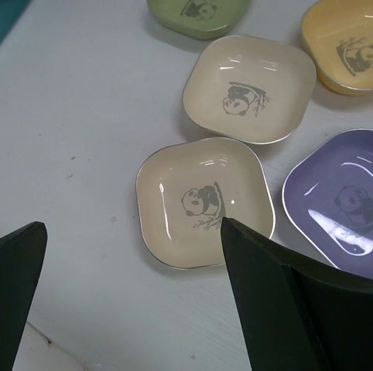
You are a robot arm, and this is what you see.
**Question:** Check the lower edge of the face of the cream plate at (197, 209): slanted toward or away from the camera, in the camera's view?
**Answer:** toward

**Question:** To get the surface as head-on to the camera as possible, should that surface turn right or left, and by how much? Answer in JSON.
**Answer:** {"turn": "right", "degrees": 2}

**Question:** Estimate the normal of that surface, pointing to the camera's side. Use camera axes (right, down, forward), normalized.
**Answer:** x=-0.06, y=-0.31, z=-0.95

